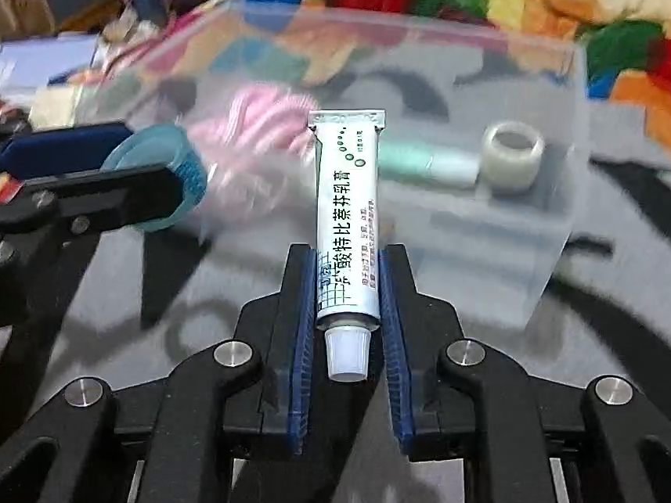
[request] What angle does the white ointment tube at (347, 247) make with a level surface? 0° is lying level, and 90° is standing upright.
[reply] 14°.
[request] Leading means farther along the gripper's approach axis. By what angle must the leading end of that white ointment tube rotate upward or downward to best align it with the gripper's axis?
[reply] Turn it 34° down.
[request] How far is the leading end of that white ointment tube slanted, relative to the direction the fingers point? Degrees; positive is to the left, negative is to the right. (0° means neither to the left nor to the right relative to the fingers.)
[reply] 1
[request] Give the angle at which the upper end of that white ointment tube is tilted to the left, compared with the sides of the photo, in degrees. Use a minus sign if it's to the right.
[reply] 1
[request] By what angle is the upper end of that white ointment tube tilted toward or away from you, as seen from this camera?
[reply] 31° away.
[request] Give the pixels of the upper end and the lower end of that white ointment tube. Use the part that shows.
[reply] (344, 110) and (350, 383)
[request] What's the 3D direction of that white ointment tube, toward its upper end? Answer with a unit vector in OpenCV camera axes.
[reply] x=0.00, y=-0.88, z=0.47
